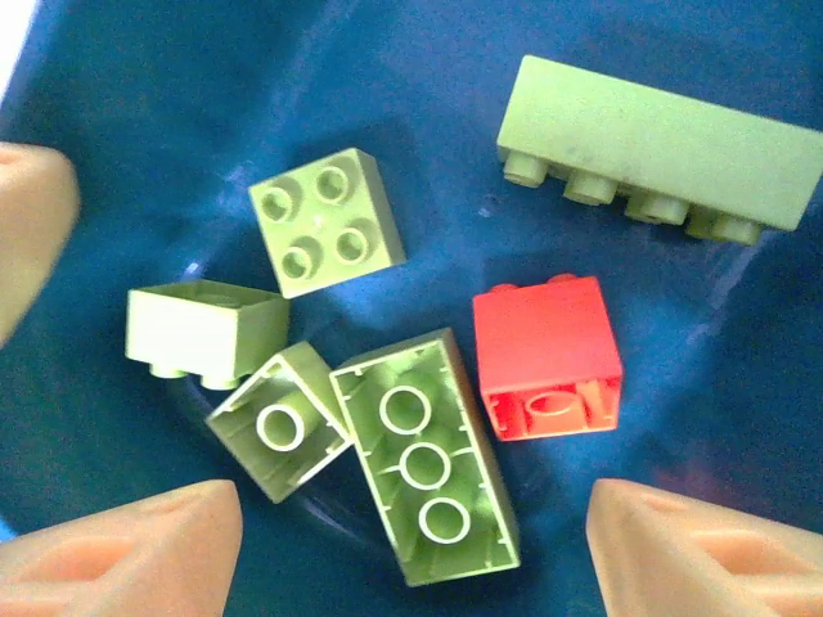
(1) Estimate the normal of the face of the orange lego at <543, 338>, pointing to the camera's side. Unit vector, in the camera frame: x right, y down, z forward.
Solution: (-0.22, -0.50, -0.84)
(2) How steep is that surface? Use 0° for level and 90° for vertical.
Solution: 34°.
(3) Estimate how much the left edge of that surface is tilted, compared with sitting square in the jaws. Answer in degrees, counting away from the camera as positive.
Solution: 12
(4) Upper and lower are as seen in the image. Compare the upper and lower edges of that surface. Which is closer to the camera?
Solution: The lower edge.
